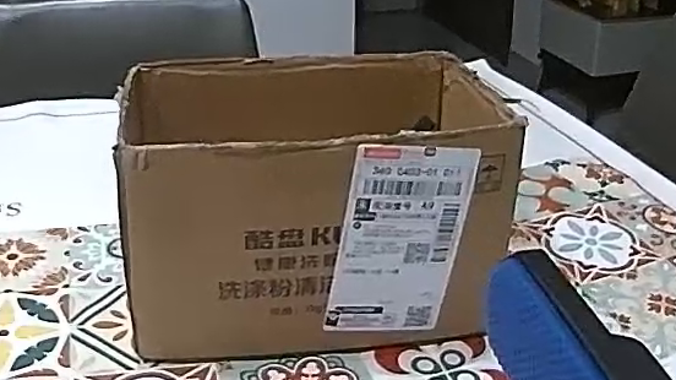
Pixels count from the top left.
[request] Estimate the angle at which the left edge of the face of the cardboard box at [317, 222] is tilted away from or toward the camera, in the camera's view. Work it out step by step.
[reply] Normal (right, down, forward): (0.18, 0.47, -0.87)
Result: 10° toward.
